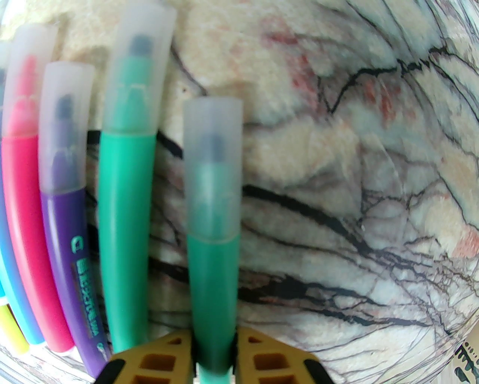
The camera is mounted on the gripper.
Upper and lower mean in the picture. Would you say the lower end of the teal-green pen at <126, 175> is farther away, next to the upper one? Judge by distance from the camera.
Yes.
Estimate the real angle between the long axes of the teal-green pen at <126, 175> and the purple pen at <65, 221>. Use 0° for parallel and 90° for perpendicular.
4°.
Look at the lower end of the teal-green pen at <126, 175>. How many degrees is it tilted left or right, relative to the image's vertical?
4° left.
